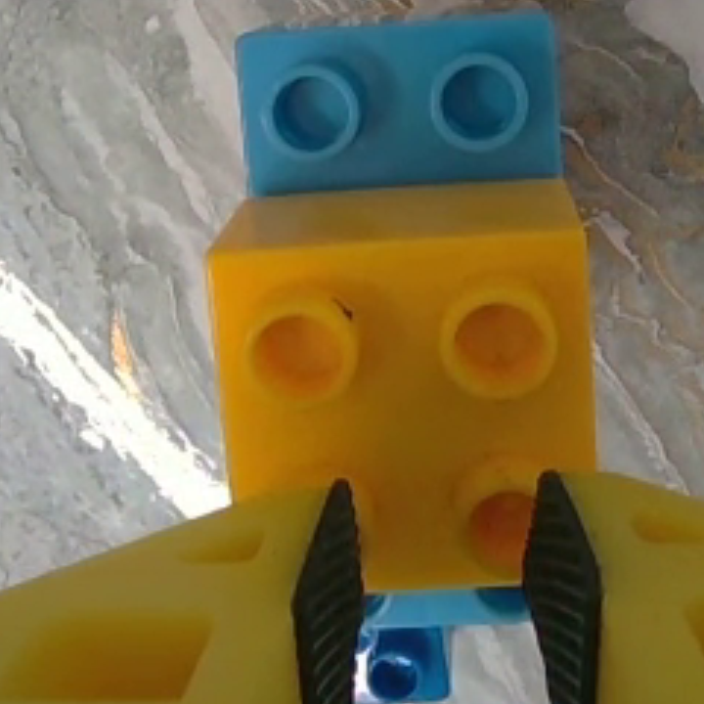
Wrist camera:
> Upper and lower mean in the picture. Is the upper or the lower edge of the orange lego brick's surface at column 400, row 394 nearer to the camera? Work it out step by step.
Normal (right, down, forward): x=-0.05, y=0.32, z=-0.95
Result: upper
